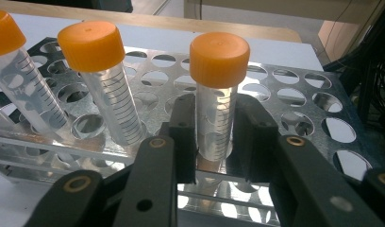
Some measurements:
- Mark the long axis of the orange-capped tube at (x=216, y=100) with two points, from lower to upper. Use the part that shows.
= (x=212, y=165) and (x=220, y=32)
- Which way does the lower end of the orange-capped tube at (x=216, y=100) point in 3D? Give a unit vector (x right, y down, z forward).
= [0.04, 0.68, 0.73]
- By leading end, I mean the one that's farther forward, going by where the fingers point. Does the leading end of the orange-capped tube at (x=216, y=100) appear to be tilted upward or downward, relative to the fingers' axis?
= Down
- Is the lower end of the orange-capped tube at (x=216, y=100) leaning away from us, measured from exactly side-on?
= Yes
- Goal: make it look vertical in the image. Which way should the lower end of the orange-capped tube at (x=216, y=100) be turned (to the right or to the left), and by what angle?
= Turn it 3° right
